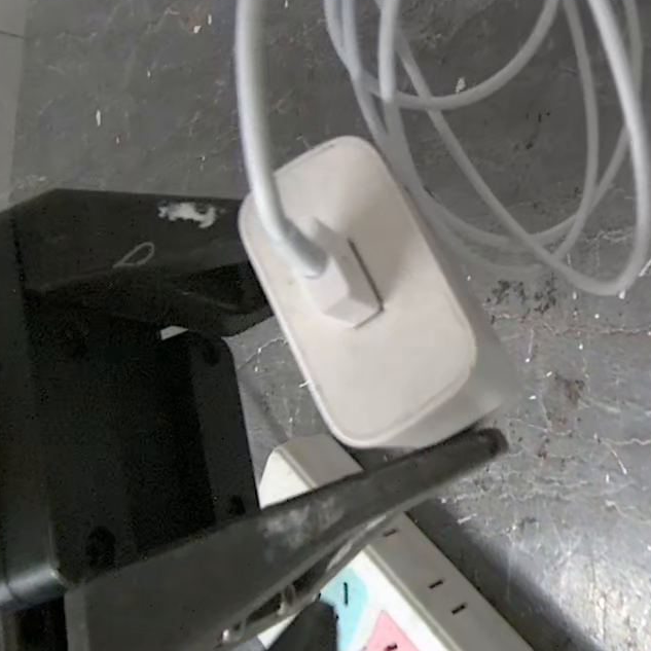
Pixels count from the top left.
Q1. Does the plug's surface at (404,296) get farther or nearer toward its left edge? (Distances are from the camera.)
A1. Farther.

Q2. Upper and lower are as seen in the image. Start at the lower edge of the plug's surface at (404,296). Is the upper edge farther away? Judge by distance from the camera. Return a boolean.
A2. True

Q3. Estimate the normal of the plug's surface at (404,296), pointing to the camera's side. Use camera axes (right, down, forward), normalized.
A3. x=-0.40, y=-0.13, z=-0.91

